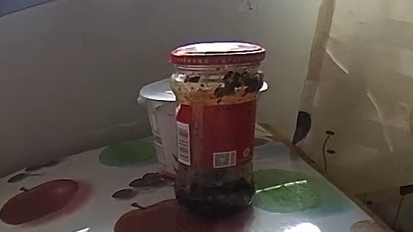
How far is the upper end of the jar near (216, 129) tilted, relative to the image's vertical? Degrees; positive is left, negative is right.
1
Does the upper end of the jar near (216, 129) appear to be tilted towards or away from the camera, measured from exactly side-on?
Towards the camera.
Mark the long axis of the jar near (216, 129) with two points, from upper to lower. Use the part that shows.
(216, 42) and (218, 217)
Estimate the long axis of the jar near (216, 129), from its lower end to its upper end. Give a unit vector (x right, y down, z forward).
x=-0.05, y=-0.96, z=-0.27
